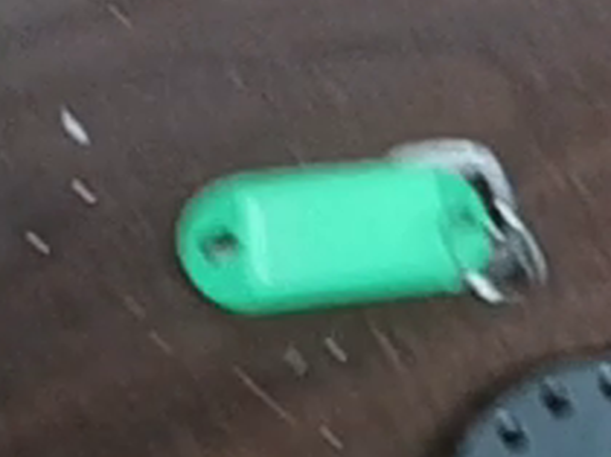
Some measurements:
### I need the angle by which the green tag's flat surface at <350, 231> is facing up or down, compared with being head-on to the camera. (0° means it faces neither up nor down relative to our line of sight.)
up by 24 deg

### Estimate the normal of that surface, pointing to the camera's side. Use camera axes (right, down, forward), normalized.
(0.01, -0.41, -0.91)

